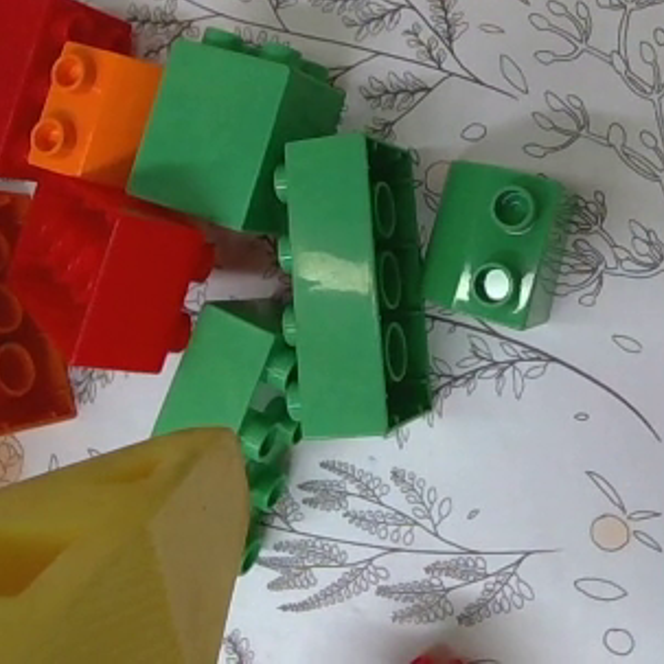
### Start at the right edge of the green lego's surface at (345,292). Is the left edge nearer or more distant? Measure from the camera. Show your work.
Normal (right, down, forward): (-0.38, 0.06, -0.92)
Result: More distant

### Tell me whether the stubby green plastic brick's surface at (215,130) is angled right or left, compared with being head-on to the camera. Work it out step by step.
Normal (right, down, forward): (-0.40, 0.05, -0.91)
Result: Left

